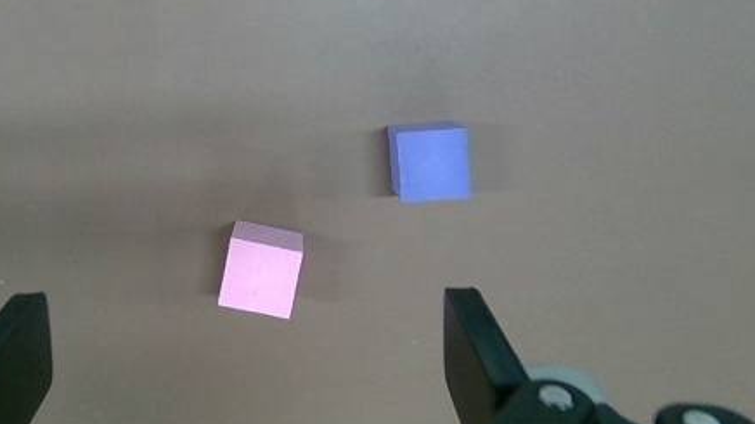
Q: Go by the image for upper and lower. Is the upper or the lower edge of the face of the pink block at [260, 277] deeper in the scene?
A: Lower.
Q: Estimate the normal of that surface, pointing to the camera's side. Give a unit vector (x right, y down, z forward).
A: x=0.14, y=0.25, z=-0.96
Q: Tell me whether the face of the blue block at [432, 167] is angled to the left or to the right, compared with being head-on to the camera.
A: Right.
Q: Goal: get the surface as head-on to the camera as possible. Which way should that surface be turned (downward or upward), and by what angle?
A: Turn it up by 8°.
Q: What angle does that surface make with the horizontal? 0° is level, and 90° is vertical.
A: 3°.
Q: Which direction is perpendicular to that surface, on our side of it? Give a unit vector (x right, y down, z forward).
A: x=0.10, y=0.20, z=-0.98
